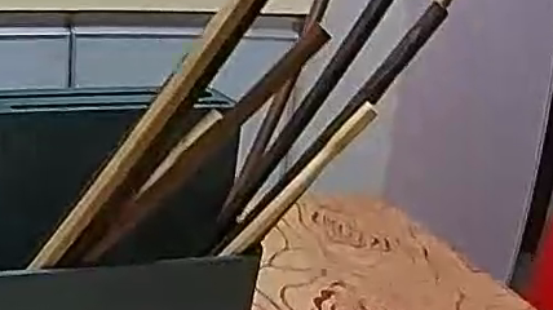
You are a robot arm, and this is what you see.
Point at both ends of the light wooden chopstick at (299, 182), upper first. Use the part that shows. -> (371, 104) and (223, 259)
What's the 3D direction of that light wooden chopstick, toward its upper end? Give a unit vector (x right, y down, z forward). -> (0.68, -0.70, -0.19)
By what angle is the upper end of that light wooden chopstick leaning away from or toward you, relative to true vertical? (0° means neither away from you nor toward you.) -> away by 6 deg
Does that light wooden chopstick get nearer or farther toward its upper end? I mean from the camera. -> nearer
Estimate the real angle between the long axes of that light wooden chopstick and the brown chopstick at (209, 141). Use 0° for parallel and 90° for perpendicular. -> 5 deg
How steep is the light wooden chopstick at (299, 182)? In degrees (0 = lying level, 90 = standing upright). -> 55 deg
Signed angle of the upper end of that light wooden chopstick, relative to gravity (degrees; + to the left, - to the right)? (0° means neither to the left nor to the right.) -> -35
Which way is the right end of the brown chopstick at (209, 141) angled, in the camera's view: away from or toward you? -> toward
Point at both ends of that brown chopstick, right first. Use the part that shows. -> (325, 28) and (88, 252)
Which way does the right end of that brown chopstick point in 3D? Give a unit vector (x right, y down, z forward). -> (0.74, -0.65, -0.20)
